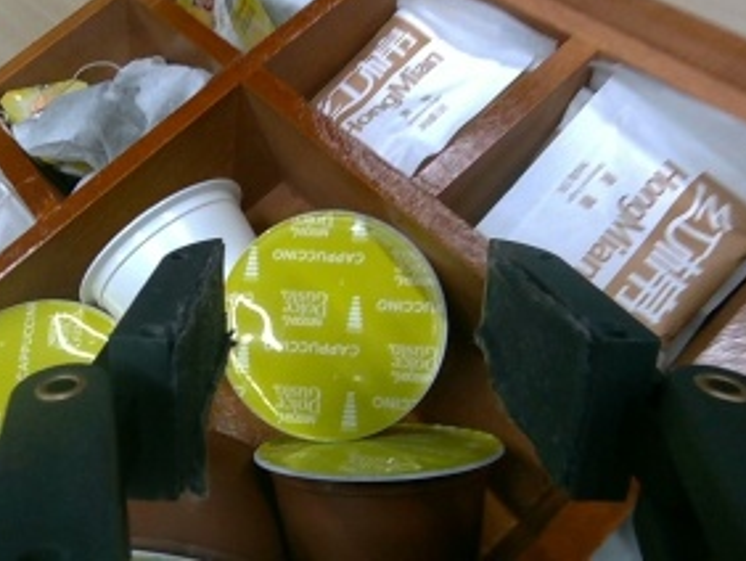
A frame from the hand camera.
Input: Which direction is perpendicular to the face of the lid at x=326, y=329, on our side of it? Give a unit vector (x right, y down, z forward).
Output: (-0.11, -0.29, -0.95)
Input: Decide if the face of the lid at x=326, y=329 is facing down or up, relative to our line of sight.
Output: Up.
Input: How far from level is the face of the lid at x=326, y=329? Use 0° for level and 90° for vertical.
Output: 6 degrees.
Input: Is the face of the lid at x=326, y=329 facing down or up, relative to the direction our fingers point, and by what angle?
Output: Up by 39 degrees.
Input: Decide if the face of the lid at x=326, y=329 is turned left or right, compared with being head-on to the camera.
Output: Left.
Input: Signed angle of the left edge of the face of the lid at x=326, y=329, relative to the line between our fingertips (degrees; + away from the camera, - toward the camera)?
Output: 13
